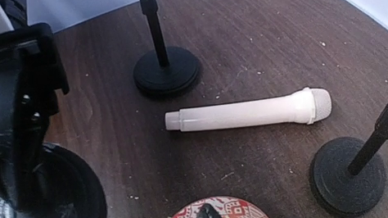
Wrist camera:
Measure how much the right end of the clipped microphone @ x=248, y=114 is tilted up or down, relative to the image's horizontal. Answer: Up by 6 degrees
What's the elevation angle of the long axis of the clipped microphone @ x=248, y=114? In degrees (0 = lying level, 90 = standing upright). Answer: 5 degrees
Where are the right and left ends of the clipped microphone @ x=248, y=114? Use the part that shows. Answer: x=331, y=103 and x=165, y=121
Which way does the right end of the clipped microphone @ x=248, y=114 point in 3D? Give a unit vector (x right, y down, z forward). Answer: [0.99, -0.08, -0.14]
